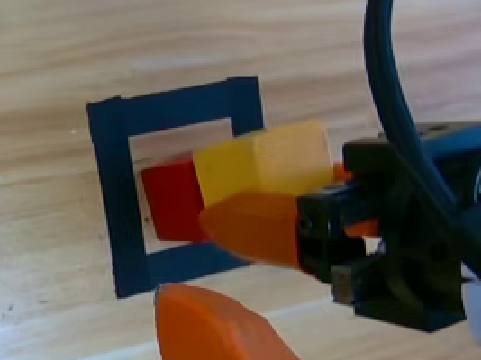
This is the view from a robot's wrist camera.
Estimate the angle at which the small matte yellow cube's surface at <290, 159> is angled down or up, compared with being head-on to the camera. 5 degrees up
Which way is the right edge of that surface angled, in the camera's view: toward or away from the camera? Away
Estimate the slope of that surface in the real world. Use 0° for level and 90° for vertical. 1 degree
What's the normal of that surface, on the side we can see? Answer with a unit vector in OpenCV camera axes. x=0.62, y=-0.05, z=-0.78
